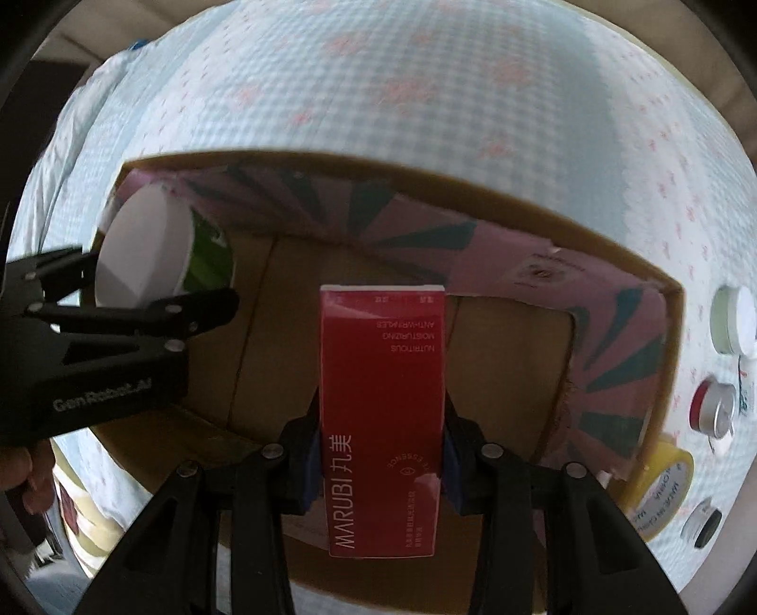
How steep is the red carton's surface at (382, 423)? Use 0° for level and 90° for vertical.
8 degrees

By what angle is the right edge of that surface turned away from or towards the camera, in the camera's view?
towards the camera by 1 degree

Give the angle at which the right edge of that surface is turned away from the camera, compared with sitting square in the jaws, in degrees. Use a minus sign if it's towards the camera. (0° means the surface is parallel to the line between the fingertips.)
-1

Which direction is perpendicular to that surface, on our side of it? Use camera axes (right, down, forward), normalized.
[-0.02, -0.17, -0.98]

